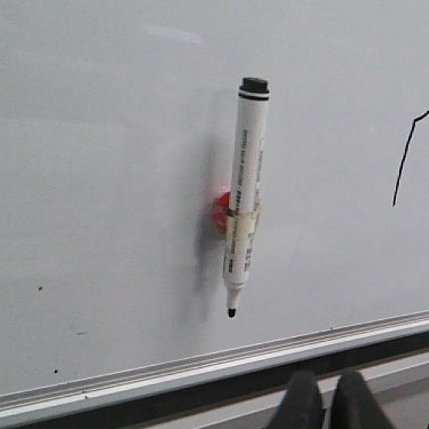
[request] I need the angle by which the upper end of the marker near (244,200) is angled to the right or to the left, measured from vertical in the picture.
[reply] to the right by 6 degrees
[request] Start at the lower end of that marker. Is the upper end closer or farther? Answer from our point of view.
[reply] closer
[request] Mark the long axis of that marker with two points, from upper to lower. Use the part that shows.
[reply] (256,78) and (231,317)
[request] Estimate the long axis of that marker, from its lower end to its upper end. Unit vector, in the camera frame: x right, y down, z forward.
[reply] [0.08, -0.93, -0.37]
